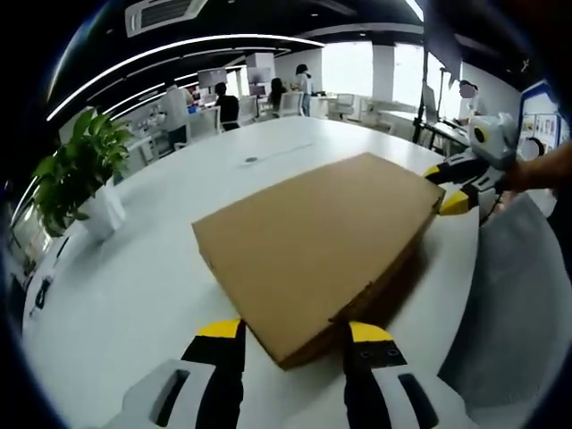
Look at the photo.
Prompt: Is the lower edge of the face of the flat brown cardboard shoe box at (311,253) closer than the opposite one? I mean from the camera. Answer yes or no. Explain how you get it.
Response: Normal (right, down, forward): x=-0.07, y=-0.78, z=-0.63
Result: Yes

